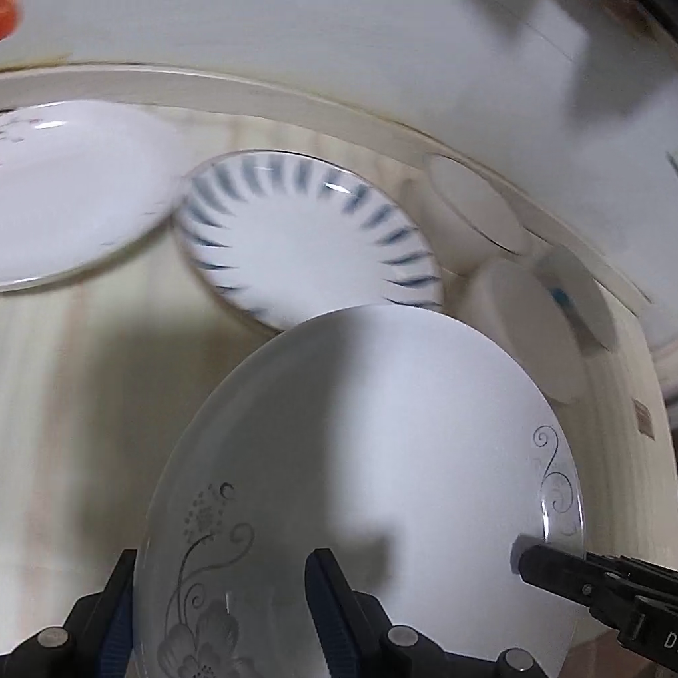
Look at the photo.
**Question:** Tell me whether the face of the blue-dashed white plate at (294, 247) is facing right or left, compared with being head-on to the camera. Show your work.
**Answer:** Normal (right, down, forward): (0.44, -0.46, -0.77)
Result: Right

